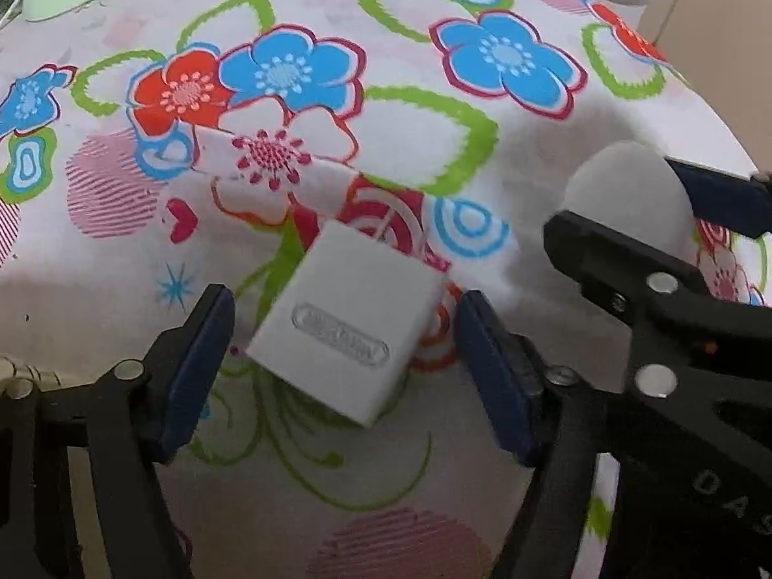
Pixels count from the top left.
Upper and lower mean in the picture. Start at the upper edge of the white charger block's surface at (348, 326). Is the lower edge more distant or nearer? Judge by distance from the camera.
Nearer.
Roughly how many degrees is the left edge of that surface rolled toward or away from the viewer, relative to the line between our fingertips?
Away by 4 degrees.
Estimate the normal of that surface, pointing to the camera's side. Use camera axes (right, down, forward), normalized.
x=0.05, y=-0.28, z=-0.96
